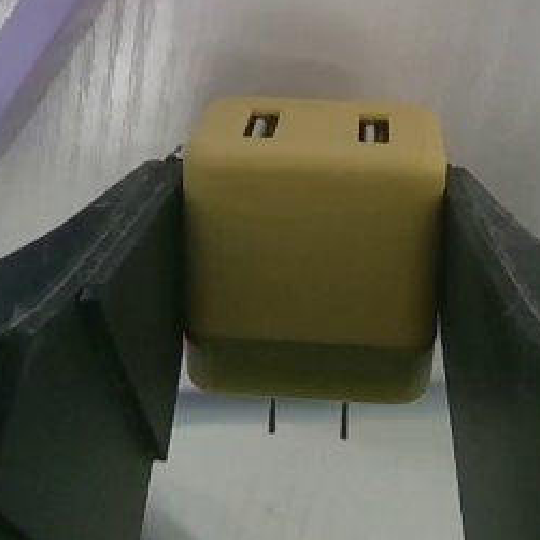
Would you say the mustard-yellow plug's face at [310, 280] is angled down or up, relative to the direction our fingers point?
up
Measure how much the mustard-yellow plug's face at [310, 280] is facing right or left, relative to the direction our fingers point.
left by 2 degrees
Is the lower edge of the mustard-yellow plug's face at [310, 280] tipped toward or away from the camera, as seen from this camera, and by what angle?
away by 29 degrees
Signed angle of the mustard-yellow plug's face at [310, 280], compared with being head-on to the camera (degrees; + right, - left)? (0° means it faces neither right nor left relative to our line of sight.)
-5
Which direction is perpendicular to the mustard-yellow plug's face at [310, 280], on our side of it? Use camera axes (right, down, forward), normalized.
(-0.12, 0.47, -0.87)
